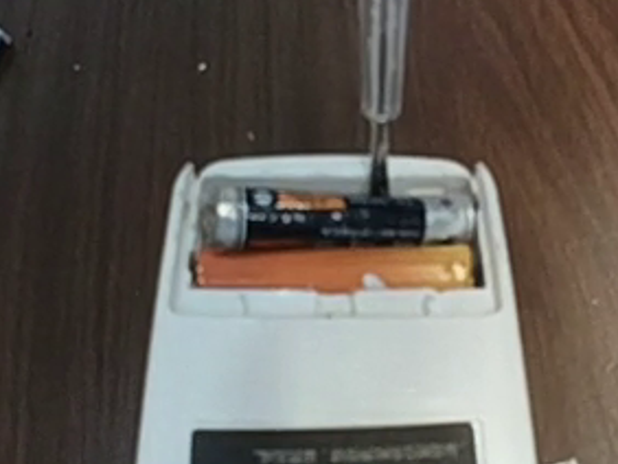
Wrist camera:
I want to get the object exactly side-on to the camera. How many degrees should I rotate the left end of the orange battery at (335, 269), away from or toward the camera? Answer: Turn it away from the camera by 2°.
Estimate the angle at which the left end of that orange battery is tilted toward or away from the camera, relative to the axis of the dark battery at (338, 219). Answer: Toward by 3°.
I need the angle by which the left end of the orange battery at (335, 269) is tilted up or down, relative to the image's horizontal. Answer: Down by 1°.
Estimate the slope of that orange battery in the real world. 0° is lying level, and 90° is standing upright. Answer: 13°.
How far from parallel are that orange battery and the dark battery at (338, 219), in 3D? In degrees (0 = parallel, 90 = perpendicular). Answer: 4°.
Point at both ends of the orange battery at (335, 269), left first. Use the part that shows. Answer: (196, 270) and (474, 266)
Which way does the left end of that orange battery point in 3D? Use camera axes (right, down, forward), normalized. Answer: [-1.00, 0.01, 0.00]
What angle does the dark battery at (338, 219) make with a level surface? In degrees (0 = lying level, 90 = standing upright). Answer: 11°.
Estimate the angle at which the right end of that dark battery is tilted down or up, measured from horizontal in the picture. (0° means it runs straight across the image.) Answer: Down by 1°.
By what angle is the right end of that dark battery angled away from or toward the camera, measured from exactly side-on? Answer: Toward by 1°.
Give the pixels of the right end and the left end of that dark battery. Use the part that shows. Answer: (474, 221) and (202, 217)
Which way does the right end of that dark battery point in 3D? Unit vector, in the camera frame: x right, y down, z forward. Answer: [1.00, 0.02, -0.06]
